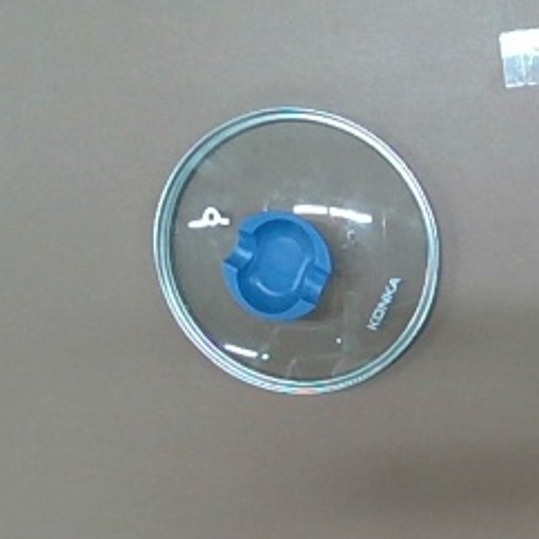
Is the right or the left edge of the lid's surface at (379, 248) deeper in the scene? the left edge
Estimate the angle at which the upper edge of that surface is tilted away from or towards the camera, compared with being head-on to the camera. 6 degrees towards the camera
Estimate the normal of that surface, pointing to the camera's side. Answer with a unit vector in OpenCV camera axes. (-0.27, 0.14, -0.95)
